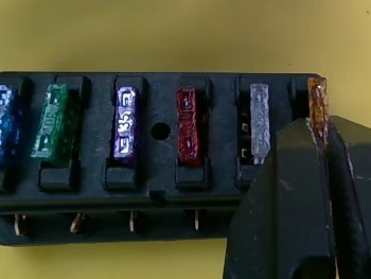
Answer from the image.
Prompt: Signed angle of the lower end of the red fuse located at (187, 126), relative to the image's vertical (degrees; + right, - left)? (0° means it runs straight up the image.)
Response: 4

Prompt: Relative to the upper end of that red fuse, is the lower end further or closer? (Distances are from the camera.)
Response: closer

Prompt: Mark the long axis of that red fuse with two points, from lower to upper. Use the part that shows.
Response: (190, 166) and (184, 87)

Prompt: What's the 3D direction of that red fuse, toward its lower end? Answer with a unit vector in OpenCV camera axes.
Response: (0.07, 0.94, -0.34)

